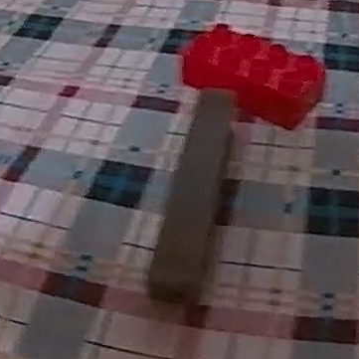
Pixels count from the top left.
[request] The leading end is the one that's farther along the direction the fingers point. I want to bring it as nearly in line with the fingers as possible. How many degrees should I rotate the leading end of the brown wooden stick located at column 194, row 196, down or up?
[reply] Turn it down by 12°.
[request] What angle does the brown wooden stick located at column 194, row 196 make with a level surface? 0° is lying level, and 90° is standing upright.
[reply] 2°.
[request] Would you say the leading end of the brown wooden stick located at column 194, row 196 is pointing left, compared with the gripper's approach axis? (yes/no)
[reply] No.
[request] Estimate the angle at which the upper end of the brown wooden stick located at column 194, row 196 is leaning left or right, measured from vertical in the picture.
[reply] Right by 12°.
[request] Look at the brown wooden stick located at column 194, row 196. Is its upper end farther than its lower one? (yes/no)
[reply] Yes.
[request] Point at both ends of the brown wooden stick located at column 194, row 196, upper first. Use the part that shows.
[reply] column 217, row 89 and column 170, row 302
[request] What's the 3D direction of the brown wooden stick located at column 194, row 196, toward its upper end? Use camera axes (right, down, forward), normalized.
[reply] [0.18, -0.72, 0.67]
